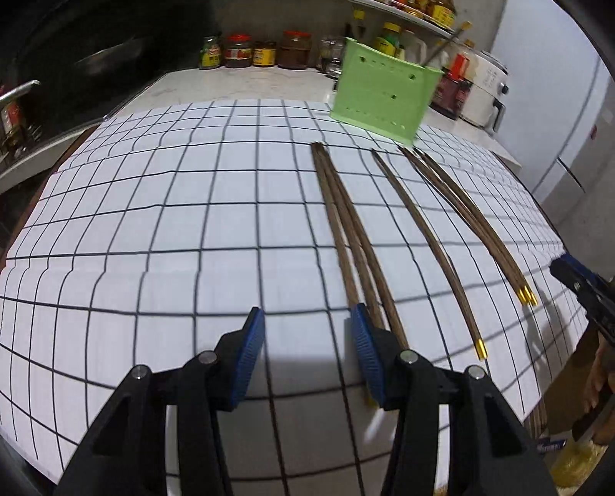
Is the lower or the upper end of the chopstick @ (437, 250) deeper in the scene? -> upper
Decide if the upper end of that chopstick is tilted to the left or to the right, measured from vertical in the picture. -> left
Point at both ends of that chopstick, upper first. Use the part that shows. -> (370, 150) and (485, 359)
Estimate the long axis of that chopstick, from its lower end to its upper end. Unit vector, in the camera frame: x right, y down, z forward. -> x=-0.22, y=-0.80, z=0.56
